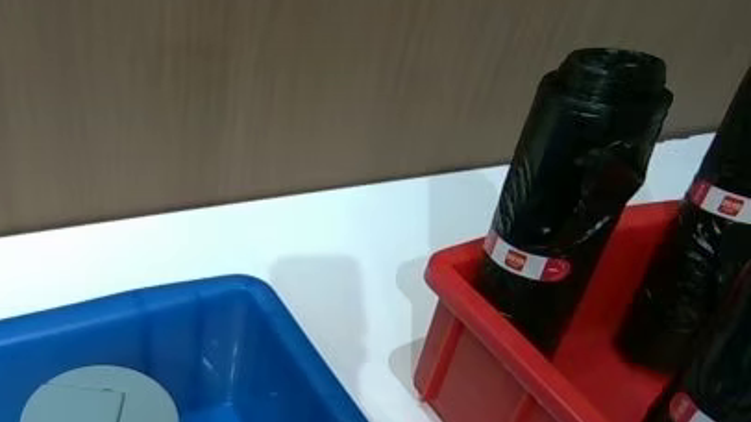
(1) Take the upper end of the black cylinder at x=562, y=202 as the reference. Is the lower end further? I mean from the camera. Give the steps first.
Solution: Ends: lower x=505, y=338; upper x=627, y=50
Axis, upper to lower (right, down, forward): (-0.19, 0.86, 0.48)
Result: Yes
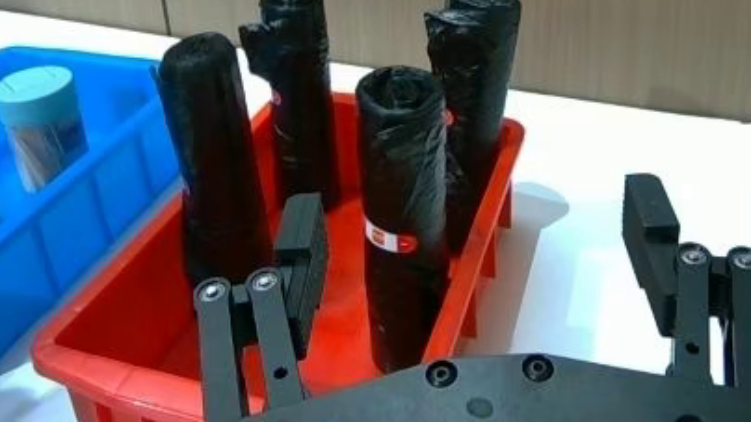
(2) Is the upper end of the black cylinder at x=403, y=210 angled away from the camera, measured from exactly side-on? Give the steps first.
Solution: Ends: upper x=402, y=67; lower x=404, y=370
Axis, lower to upper (right, down, forward): (-0.03, -0.79, -0.62)
Result: No
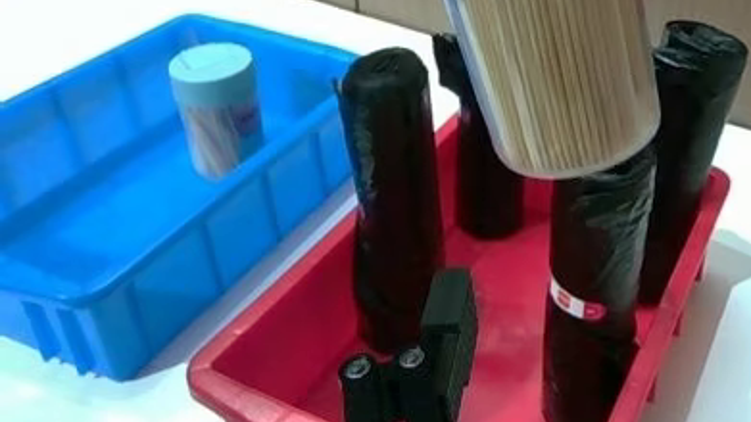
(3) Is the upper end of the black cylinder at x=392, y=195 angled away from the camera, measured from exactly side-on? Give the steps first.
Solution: Ends: upper x=386, y=48; lower x=398, y=351
Axis, lower to upper (right, down, forward): (-0.06, -0.79, -0.61)
Result: No
